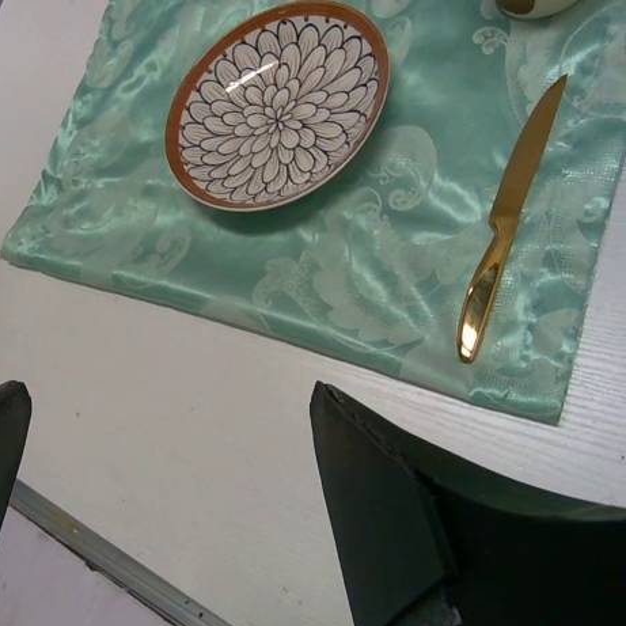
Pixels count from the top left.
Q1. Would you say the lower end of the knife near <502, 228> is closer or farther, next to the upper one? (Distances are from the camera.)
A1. Closer.

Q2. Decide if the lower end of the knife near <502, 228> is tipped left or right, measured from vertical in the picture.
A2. Left.

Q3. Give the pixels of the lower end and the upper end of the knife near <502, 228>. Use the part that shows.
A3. <458, 360> and <555, 74>

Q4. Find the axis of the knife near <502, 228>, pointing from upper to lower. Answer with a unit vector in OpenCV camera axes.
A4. x=-0.33, y=0.92, z=-0.20

